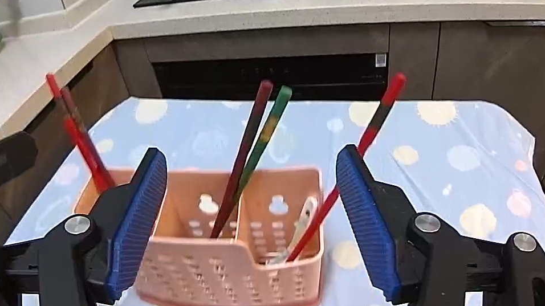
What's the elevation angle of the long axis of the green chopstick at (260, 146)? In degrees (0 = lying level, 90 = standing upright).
61 deg.
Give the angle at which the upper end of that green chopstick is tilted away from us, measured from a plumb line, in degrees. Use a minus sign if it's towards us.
4
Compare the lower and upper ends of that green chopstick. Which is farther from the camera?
The lower end.
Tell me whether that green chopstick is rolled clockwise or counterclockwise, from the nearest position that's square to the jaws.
CW.
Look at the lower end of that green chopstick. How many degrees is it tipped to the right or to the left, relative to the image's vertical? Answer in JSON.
{"direction": "left", "degrees": 25}
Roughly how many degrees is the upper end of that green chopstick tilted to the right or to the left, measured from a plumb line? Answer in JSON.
{"direction": "right", "degrees": 28}
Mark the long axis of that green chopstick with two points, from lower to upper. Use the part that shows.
(231, 205) and (288, 86)
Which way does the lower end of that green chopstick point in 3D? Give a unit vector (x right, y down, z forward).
x=-0.37, y=0.74, z=0.56
